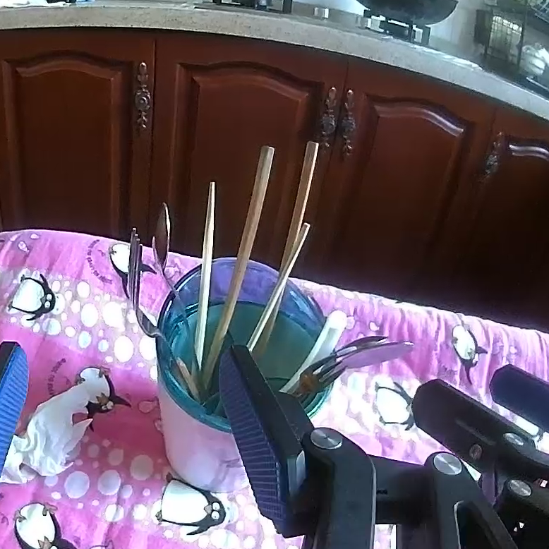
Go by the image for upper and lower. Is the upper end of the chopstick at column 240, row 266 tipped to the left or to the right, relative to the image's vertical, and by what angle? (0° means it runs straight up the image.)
Right by 15 degrees.

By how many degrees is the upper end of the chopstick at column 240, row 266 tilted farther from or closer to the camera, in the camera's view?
Closer by 4 degrees.

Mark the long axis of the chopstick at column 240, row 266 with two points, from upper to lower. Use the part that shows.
column 270, row 146 and column 204, row 384

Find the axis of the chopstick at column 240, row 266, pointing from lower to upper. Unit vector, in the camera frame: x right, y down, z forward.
(0.27, -0.96, -0.06)

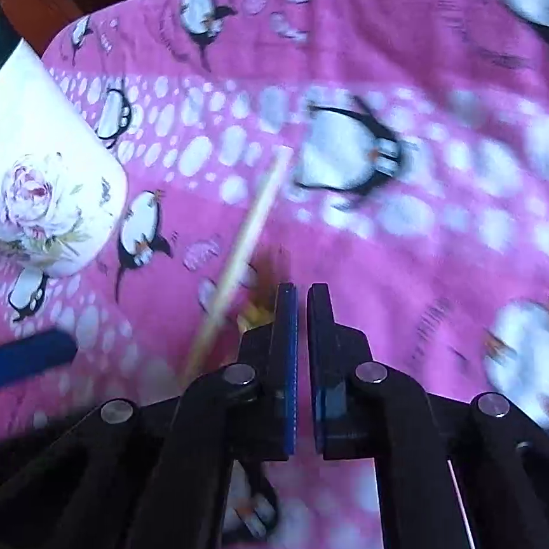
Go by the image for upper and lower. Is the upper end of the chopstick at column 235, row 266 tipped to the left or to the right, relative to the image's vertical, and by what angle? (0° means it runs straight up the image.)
Right by 23 degrees.

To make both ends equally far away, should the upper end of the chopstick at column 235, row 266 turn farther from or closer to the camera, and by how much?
Turn it closer to the camera by 12 degrees.

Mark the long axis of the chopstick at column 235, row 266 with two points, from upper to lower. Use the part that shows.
column 287, row 146 and column 186, row 385

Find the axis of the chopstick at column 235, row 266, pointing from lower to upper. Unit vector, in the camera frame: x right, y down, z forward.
(0.36, -0.91, 0.20)

